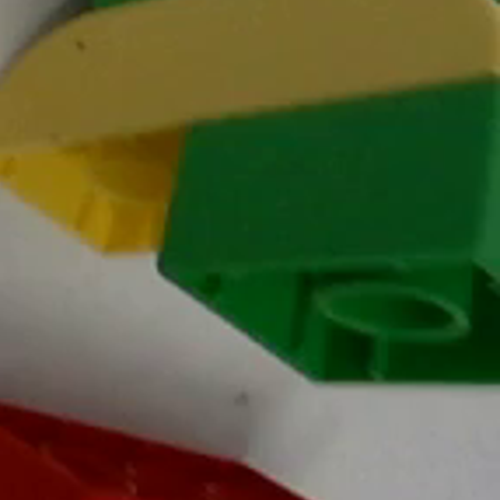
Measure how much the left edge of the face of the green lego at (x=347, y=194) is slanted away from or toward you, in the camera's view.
29 degrees away
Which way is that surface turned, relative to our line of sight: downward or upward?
Up
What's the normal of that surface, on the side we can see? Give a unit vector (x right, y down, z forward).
x=-0.48, y=-0.39, z=-0.79
